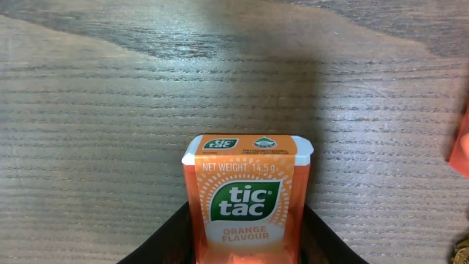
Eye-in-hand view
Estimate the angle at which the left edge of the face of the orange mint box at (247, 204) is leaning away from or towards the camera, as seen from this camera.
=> 3° towards
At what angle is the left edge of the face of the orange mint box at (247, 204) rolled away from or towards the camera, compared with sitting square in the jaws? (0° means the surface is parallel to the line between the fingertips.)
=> 6° towards
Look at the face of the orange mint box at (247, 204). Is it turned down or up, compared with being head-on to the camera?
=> Down
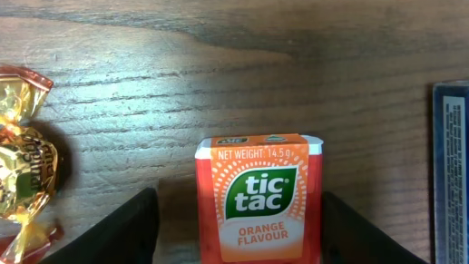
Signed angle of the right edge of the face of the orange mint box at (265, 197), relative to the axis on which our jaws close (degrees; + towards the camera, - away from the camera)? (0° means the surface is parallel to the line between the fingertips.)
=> -7
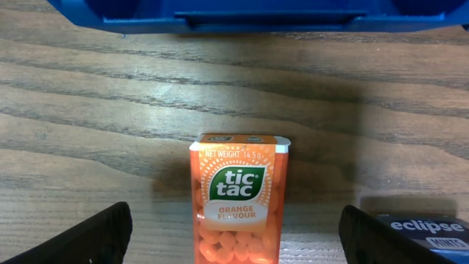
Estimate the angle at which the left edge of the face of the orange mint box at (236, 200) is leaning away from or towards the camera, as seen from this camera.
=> 1° away
